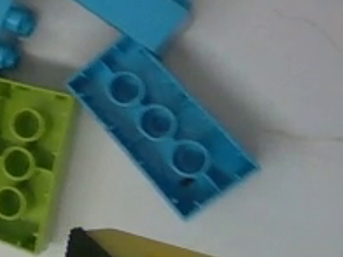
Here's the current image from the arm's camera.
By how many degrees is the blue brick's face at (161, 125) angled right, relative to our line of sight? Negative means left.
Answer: -5
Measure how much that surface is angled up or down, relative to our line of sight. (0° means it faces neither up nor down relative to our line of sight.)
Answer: 3° up
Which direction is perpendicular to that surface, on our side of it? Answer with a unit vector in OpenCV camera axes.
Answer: [-0.07, -0.05, -1.00]
